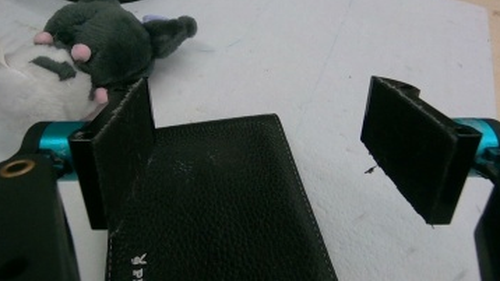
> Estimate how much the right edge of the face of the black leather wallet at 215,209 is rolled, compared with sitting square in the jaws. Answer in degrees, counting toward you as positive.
-1
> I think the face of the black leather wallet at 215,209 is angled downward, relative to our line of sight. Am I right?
No
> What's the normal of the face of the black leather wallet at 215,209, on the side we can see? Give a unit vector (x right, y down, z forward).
[0.07, -0.56, -0.83]
